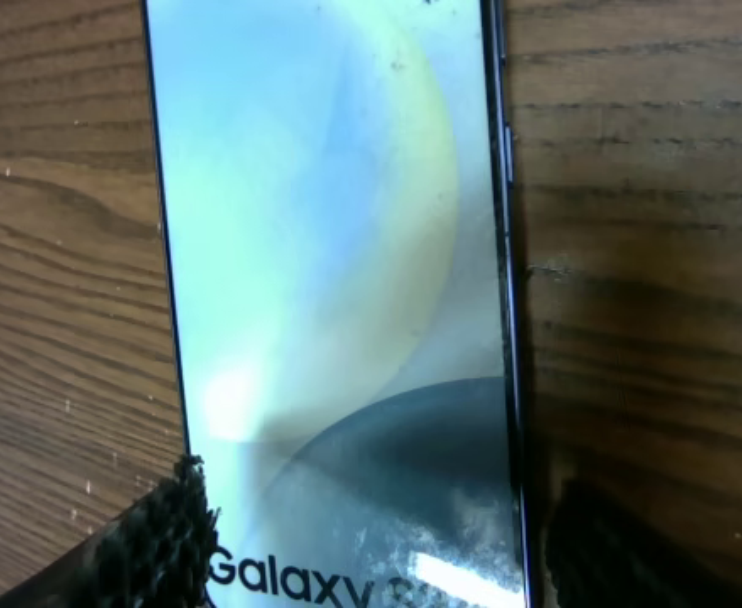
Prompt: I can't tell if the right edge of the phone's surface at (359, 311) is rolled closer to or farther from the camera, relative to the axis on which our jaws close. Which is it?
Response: closer to the camera

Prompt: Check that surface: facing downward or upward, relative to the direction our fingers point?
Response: upward

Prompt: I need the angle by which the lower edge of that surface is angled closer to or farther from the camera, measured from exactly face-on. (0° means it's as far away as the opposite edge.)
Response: 7° farther from the camera

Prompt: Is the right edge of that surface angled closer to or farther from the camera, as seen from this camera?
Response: closer to the camera

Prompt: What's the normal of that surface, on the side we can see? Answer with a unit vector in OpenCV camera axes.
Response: [-0.41, 0.10, -0.91]

